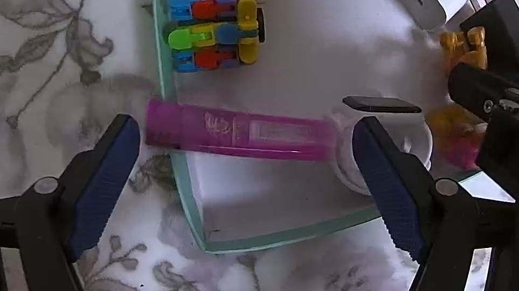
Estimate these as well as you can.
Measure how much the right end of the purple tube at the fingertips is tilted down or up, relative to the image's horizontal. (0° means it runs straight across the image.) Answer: down by 7 deg
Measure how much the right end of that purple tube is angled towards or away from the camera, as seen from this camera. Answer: away by 17 deg
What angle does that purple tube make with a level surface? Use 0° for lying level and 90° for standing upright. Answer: 13 deg
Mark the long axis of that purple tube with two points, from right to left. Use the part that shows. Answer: (335, 143) and (145, 121)
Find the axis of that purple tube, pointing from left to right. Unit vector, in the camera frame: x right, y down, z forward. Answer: (0.94, 0.10, 0.32)
